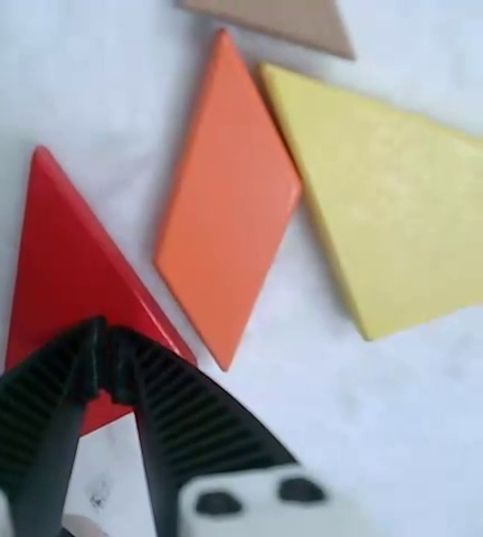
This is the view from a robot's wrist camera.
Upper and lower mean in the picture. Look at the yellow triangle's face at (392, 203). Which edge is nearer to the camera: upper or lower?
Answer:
Upper
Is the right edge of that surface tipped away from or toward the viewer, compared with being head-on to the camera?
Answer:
Away
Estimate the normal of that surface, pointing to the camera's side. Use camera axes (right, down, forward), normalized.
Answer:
[0.15, 0.42, -0.89]
